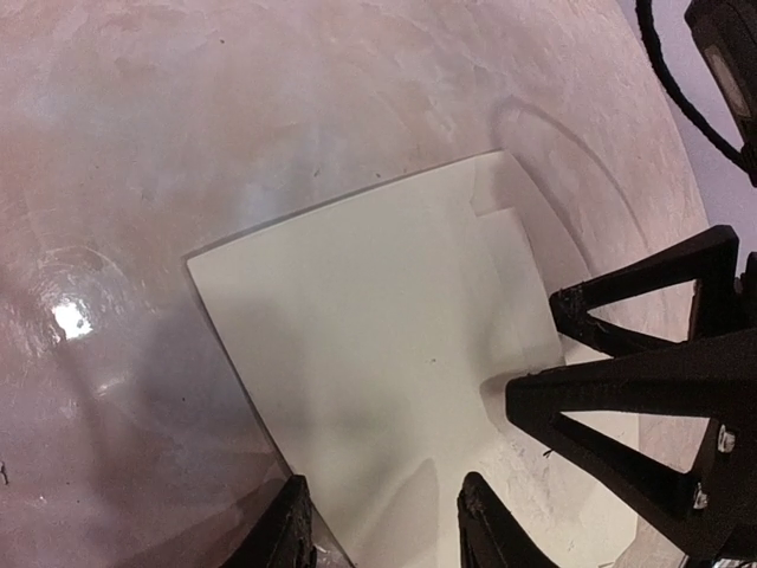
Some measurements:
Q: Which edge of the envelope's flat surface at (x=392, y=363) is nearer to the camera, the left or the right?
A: the left edge
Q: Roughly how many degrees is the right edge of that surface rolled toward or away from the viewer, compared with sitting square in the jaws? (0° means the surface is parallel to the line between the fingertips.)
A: 32° away from the viewer
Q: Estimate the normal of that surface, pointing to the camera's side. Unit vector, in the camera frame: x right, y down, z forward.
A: [0.52, -0.16, -0.84]
